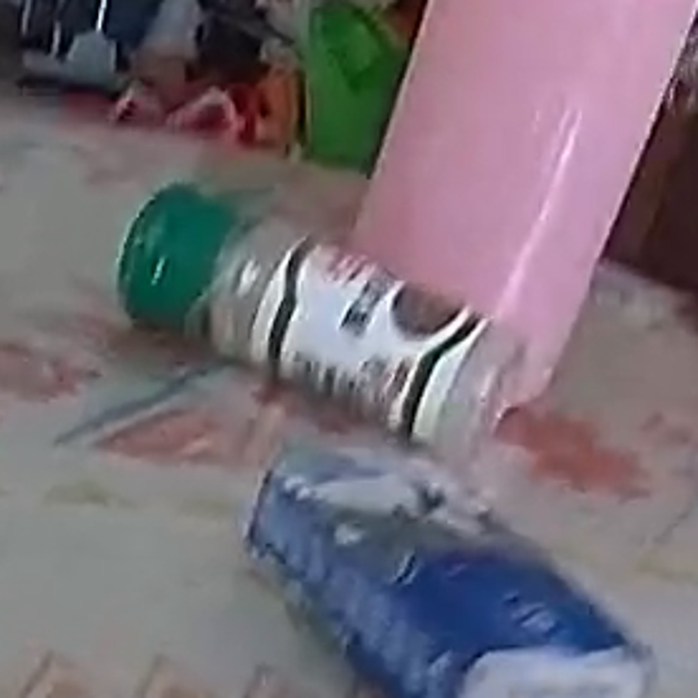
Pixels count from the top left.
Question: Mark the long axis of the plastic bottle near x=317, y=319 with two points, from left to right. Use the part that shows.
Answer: x=128, y=235 and x=502, y=412

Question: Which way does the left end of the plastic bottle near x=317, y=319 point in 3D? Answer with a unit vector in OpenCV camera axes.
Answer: [-0.88, -0.42, 0.21]

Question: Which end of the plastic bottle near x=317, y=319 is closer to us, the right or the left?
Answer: The right end

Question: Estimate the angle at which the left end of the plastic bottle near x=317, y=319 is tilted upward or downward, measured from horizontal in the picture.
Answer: Upward by 25 degrees

